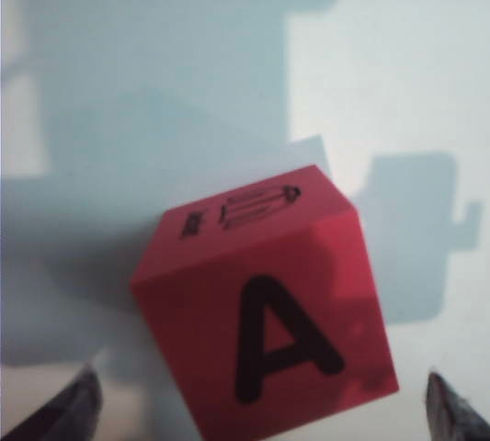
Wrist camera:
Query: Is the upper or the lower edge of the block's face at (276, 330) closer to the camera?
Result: The upper edge
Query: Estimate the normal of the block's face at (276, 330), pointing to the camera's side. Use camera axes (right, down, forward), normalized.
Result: x=0.04, y=0.31, z=-0.95
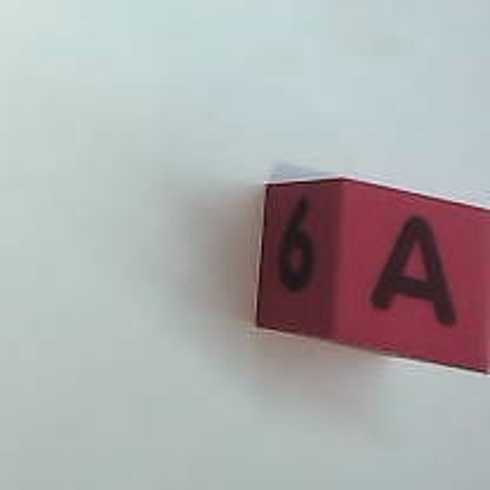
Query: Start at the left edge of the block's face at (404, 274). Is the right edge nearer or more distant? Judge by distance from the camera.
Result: More distant
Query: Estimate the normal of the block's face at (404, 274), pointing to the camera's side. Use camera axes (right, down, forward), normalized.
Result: x=0.44, y=0.00, z=-0.90
